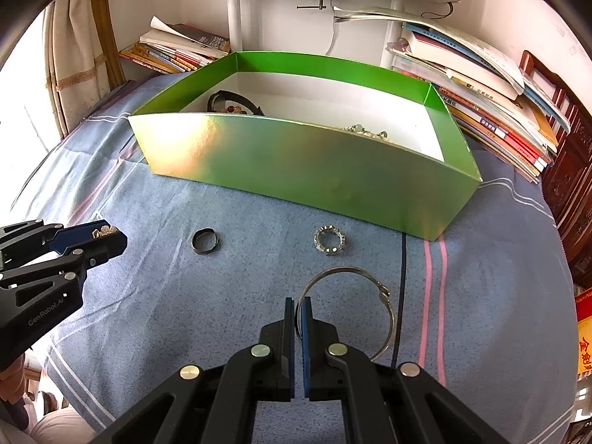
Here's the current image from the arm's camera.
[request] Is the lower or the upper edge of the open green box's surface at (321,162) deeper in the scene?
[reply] Lower.
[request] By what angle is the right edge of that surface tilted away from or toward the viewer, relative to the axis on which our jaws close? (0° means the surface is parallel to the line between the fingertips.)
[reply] 16 degrees toward.
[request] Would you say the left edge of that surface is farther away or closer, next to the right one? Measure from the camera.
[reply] Farther away.
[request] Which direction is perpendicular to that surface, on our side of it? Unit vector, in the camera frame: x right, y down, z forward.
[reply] (-0.28, 0.77, -0.57)
